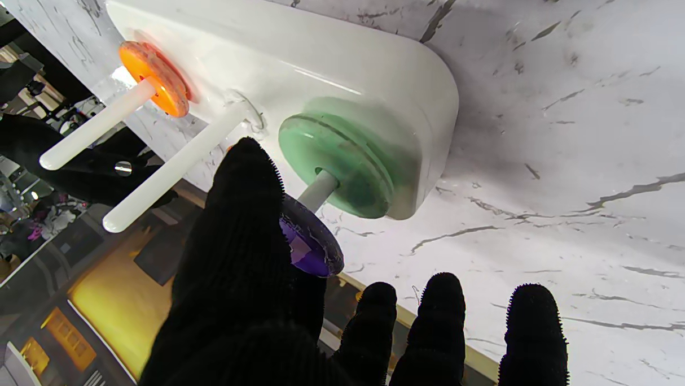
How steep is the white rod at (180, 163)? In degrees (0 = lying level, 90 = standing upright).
90 degrees
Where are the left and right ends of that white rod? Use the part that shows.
(107, 230) and (245, 105)
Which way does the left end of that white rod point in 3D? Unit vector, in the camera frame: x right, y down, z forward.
[-0.59, 0.72, -0.38]
